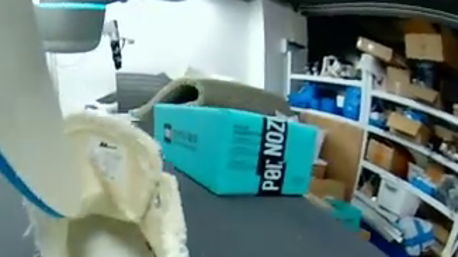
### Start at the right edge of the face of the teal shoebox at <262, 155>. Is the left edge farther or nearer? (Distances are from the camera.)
Nearer

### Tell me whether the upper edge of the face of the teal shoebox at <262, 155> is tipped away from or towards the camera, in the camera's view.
Towards

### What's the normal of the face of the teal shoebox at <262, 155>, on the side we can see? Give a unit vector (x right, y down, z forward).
[0.52, 0.13, -0.85]

